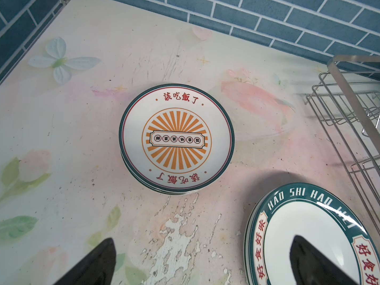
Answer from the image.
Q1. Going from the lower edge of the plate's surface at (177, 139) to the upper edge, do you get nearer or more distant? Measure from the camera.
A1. more distant

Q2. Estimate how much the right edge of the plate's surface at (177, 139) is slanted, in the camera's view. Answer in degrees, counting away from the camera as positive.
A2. 4

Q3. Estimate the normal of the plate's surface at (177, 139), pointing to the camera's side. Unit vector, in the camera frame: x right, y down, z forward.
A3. [0.13, -0.43, -0.89]

